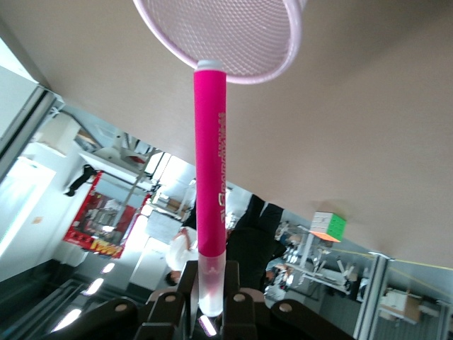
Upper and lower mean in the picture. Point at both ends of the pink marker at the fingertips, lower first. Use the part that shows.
(211, 316) and (211, 60)

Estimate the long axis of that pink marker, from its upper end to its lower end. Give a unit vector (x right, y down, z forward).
[-0.01, 0.98, 0.21]

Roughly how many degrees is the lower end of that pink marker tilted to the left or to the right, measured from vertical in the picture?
0 degrees

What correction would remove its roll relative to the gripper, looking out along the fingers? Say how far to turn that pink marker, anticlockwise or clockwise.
turn it anticlockwise by 2 degrees

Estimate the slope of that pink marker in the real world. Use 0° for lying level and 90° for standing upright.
56 degrees

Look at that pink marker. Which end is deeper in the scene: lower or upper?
the lower end

